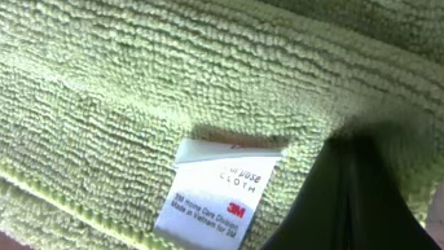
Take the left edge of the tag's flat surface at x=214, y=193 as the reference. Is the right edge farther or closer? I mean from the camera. closer
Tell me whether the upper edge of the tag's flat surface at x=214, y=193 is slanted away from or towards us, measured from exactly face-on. towards
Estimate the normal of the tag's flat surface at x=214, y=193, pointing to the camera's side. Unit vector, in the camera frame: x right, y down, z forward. (-0.49, 0.49, -0.72)
